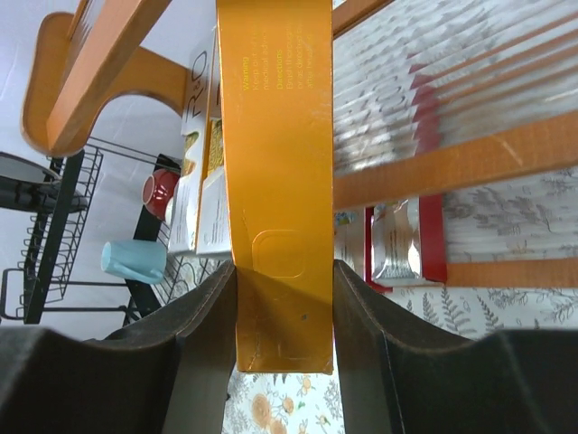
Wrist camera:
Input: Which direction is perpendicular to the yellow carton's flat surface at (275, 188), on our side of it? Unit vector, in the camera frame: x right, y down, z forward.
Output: (-0.01, 0.18, -0.98)
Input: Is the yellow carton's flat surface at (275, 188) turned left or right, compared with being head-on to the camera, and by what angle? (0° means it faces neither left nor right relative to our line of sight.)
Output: left by 3 deg
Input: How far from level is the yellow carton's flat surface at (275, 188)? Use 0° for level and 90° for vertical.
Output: 52 deg
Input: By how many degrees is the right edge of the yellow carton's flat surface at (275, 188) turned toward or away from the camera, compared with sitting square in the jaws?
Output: 0 deg
